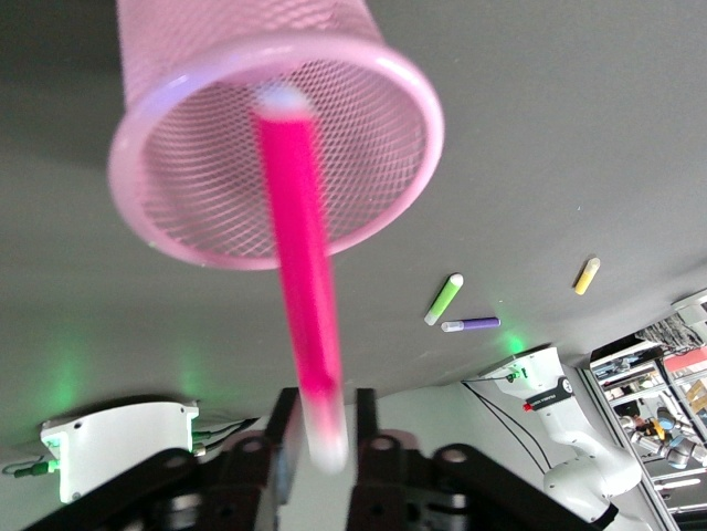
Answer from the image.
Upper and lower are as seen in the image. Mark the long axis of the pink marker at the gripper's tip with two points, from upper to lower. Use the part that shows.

(x=279, y=86) and (x=333, y=472)

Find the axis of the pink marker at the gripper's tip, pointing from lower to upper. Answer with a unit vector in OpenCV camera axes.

(-0.08, -0.91, -0.41)

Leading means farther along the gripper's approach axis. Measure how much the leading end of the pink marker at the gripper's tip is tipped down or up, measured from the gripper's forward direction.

Down by 70 degrees.

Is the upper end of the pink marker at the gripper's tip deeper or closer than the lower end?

Closer.

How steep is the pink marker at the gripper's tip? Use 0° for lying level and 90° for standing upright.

38 degrees.

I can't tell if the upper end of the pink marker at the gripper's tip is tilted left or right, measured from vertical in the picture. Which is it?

Left.

